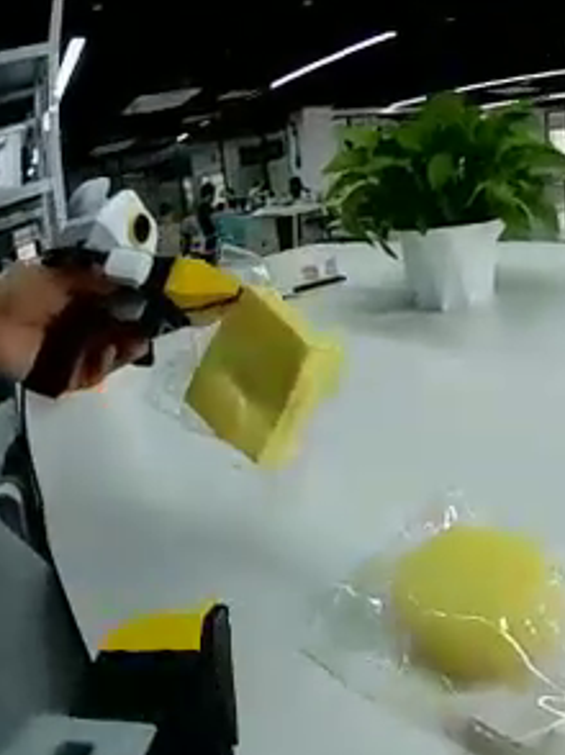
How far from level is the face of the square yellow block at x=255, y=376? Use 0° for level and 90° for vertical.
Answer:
53 degrees.
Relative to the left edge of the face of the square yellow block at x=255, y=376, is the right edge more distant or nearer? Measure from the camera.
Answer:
Nearer.
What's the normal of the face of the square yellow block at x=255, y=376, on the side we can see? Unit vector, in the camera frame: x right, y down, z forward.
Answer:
(-0.56, -0.22, -0.79)
